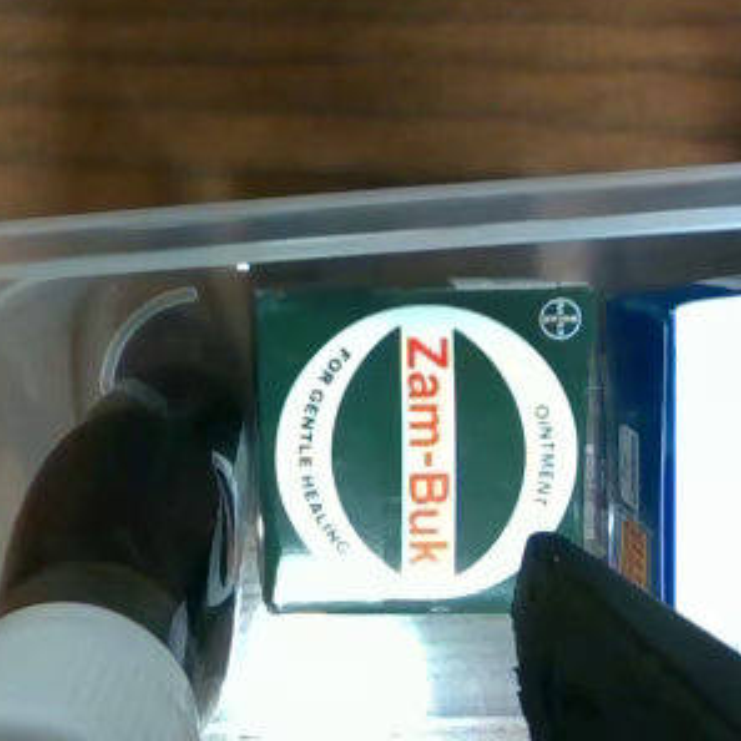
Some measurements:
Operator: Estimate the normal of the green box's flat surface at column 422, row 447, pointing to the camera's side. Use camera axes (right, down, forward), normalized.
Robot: (0.17, 0.10, -0.98)
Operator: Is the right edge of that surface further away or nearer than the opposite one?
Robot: Further away.
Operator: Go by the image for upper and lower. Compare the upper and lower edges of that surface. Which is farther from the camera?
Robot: Lower.
